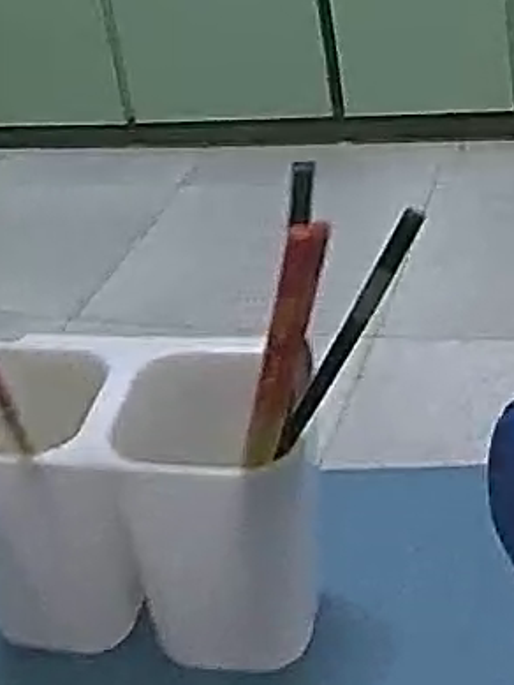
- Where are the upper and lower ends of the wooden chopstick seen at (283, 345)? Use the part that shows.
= (311, 220) and (253, 469)
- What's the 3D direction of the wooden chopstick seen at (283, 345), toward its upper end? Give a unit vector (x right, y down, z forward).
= (0.13, -0.66, -0.74)
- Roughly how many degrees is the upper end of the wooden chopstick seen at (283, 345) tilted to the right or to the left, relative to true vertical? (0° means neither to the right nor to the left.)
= 14 degrees to the right.
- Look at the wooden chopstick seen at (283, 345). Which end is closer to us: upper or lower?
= The upper end.
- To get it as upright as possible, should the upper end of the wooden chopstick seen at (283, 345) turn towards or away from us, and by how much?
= Turn it 17 degrees away from us.
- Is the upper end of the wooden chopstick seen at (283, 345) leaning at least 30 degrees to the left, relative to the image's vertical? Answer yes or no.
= No.
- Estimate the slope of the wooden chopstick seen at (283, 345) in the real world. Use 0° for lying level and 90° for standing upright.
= 68 degrees.
